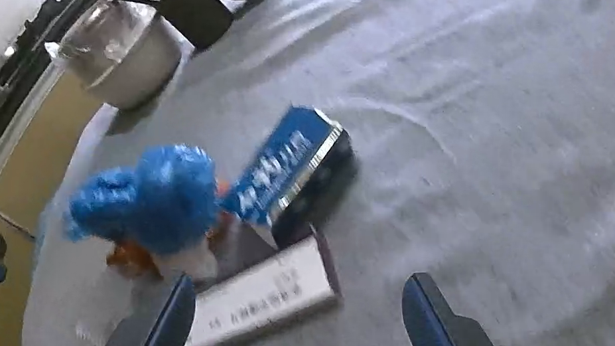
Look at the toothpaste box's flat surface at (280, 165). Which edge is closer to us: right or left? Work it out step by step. Normal (right, down, forward): x=-0.48, y=-0.50, z=-0.72
Result: the right edge
